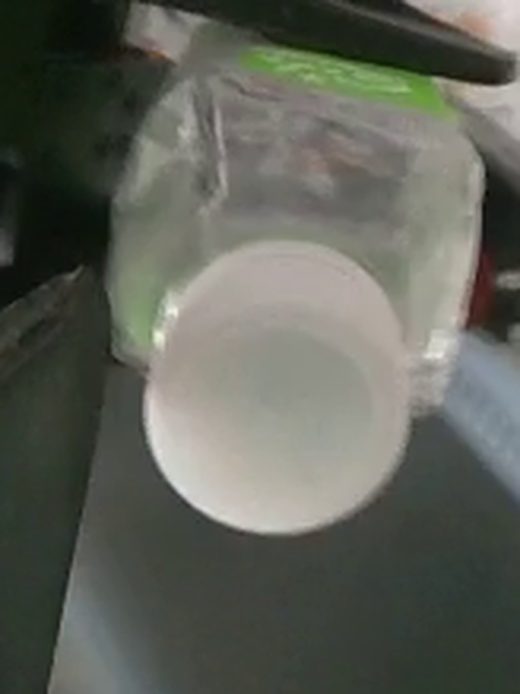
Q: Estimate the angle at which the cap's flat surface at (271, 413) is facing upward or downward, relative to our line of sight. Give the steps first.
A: Normal (right, down, forward): [-0.07, 0.34, -0.94]
Result: 23 degrees downward
